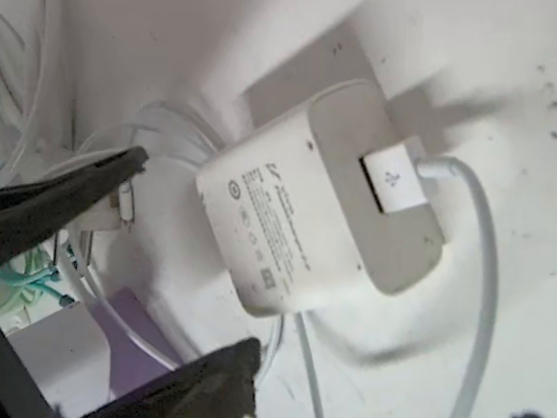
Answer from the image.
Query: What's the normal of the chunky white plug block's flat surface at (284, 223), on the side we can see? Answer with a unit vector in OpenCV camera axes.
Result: x=-0.74, y=0.35, z=-0.58
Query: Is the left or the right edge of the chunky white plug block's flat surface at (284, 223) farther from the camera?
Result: left
